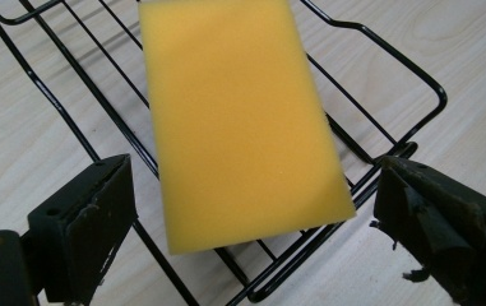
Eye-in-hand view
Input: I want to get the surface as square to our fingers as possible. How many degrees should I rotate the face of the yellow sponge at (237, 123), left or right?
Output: Turn it right by 1°
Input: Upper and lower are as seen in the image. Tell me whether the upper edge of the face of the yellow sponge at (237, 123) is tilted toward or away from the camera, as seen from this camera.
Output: Away
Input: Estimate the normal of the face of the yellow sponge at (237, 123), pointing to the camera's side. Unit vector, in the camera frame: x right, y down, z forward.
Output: x=0.03, y=-0.29, z=-0.96
